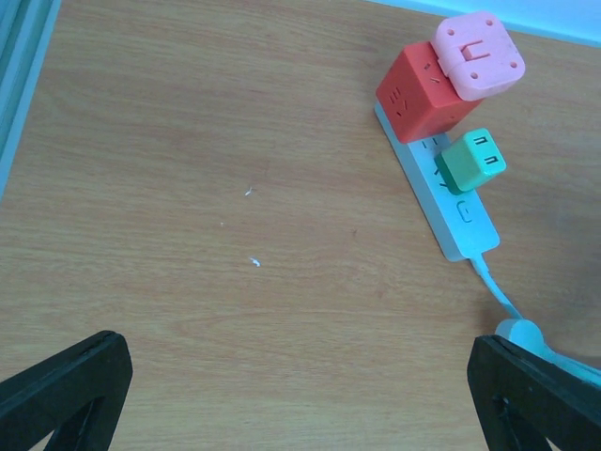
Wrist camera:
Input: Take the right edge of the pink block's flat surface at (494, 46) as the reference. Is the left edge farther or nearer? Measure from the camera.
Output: nearer
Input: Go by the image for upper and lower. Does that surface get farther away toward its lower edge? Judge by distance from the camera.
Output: no
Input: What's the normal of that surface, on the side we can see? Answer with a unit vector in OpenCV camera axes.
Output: (0.10, -0.23, -0.97)
